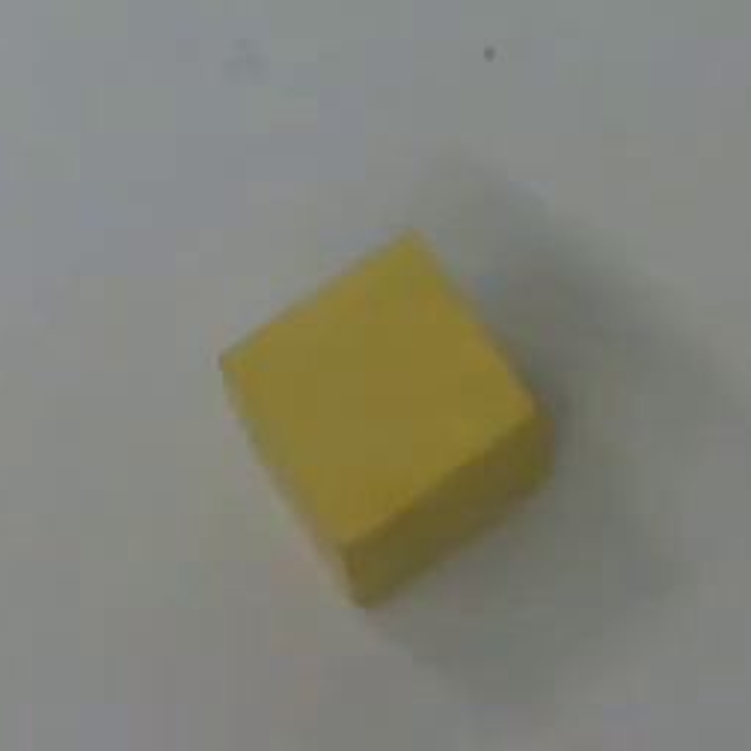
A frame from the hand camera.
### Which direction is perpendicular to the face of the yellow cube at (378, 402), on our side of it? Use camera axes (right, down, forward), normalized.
(-0.06, -0.29, -0.95)

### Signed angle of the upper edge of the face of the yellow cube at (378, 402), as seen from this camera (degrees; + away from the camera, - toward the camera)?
17

